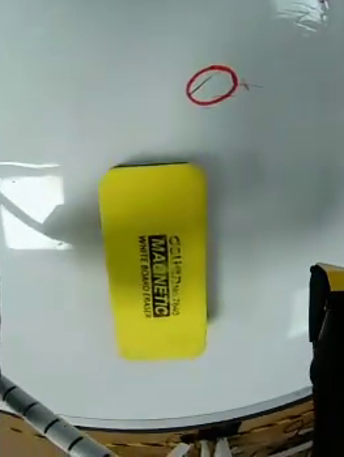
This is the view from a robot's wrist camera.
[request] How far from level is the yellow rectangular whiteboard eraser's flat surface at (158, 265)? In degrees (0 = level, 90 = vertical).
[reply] 1 deg
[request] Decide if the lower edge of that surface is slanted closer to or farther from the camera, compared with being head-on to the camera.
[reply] farther
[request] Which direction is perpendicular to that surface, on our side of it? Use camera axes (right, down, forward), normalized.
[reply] (0.07, 0.25, -0.96)
